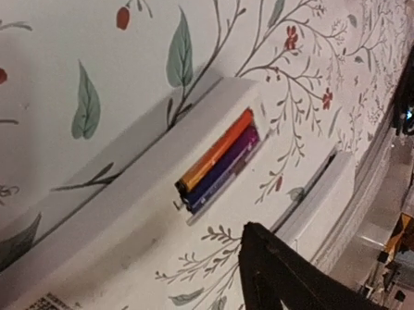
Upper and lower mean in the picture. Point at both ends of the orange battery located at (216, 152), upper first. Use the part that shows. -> (252, 112) and (178, 190)
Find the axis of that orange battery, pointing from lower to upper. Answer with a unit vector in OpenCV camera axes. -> [0.64, -0.67, 0.37]
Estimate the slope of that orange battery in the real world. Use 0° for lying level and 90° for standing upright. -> 1°
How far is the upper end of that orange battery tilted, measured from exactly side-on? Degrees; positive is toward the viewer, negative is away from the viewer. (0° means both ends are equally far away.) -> -24
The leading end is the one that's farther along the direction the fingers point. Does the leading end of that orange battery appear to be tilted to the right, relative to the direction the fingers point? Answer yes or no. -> yes
